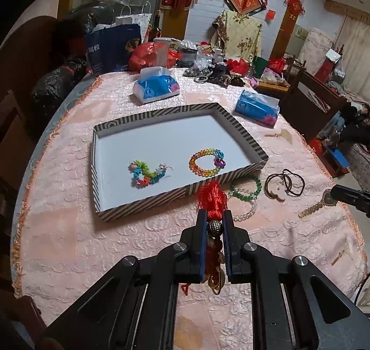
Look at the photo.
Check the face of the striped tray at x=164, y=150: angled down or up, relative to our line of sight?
Up
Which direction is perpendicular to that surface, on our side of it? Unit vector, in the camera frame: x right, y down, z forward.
x=0.05, y=-0.60, z=-0.80
